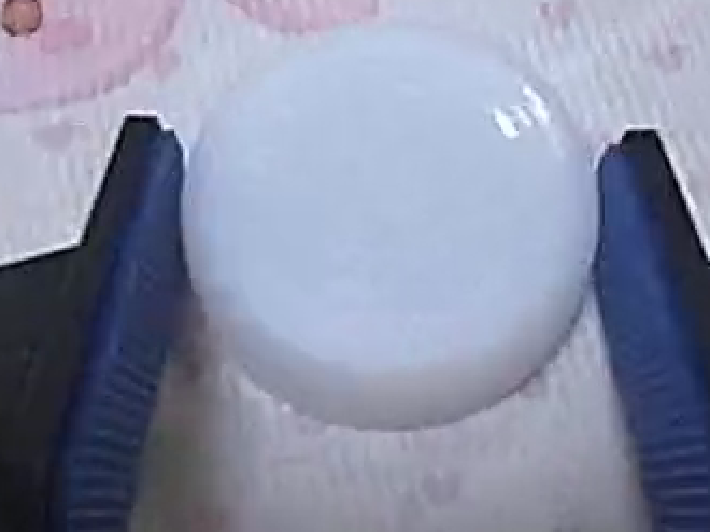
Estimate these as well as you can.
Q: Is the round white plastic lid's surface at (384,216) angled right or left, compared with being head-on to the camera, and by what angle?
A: 0 deg
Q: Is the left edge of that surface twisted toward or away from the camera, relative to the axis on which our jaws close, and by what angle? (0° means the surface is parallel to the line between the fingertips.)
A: 0 deg
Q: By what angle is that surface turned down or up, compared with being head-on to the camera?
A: Up by 16 deg
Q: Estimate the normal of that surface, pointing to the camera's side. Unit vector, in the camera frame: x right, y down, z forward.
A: [-0.01, -0.24, -0.97]
